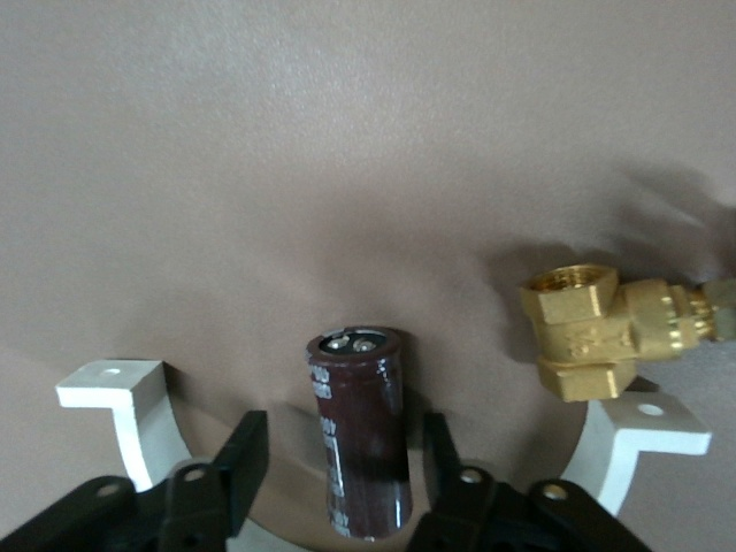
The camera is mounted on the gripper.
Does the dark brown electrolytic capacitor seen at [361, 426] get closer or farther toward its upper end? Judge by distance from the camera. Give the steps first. Ends: upper [348, 328]; lower [376, 539]
Axis, lower to upper (right, down, forward): (-0.12, -0.98, -0.17)
Result: closer
